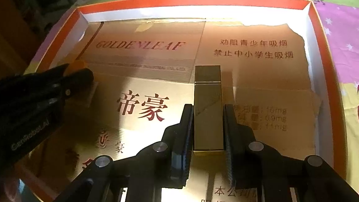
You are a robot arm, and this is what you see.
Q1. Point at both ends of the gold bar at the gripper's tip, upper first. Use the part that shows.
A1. (208, 65) and (208, 150)

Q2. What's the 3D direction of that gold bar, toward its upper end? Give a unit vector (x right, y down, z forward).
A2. (0.08, -0.91, 0.42)

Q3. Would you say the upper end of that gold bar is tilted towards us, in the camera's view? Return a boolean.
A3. False

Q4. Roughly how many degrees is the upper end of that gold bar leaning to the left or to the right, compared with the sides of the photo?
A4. 0°

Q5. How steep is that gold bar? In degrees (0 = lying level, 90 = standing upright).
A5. 0°

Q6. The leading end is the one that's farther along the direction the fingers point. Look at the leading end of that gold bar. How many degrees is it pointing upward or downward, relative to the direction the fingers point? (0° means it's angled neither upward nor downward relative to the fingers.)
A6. Upward by 38°

